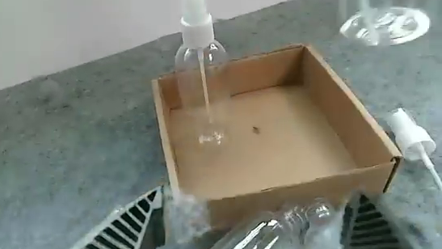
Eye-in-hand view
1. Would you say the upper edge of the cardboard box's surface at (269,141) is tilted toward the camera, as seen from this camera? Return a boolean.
False
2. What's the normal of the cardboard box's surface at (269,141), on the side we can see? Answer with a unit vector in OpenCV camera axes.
x=-0.08, y=-0.72, z=-0.69
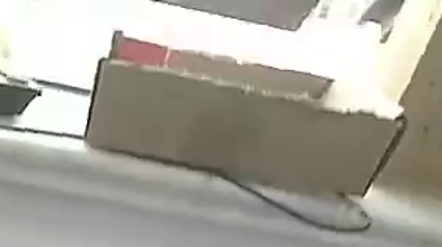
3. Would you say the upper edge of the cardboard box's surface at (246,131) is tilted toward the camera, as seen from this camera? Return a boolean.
True
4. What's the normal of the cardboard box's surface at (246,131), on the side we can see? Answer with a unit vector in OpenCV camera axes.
x=0.17, y=0.33, z=-0.93
